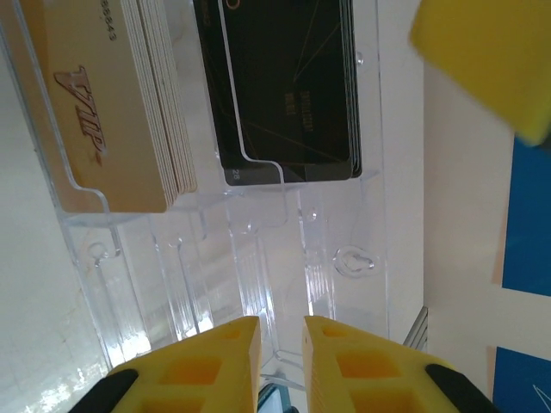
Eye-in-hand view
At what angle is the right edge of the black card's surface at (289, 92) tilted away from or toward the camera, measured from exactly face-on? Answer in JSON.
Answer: {"direction": "toward", "degrees": 18}
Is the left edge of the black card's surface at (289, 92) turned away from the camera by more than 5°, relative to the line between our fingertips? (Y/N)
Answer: Y
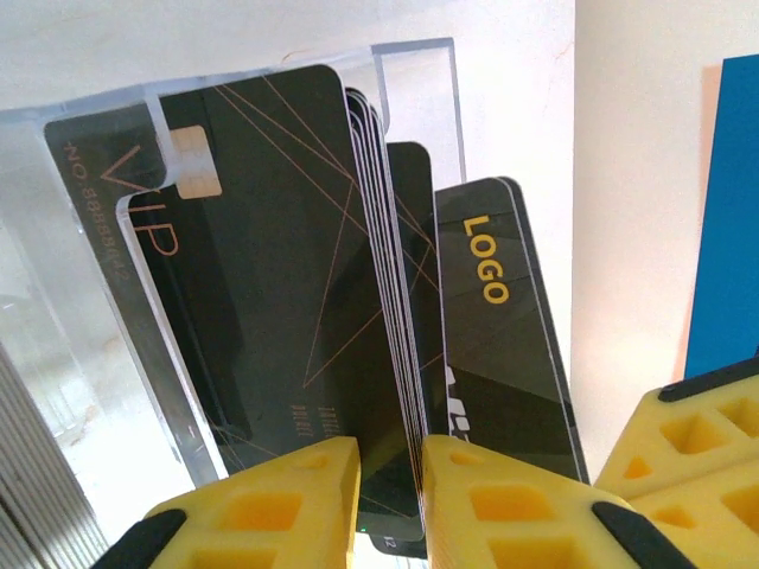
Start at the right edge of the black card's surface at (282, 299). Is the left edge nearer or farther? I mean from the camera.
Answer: Farther.
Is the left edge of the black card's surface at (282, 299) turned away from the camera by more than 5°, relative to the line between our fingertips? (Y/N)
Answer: Y
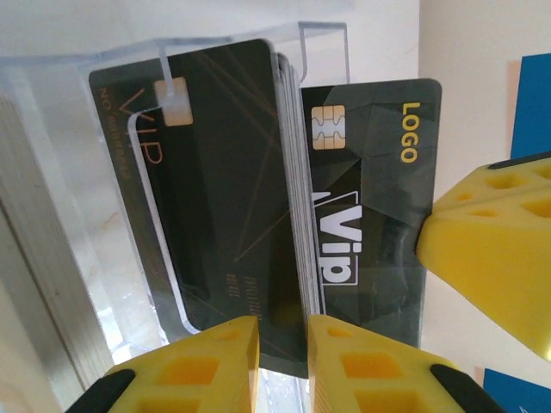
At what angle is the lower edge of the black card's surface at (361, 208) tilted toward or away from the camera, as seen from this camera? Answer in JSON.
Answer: {"direction": "away", "degrees": 17}
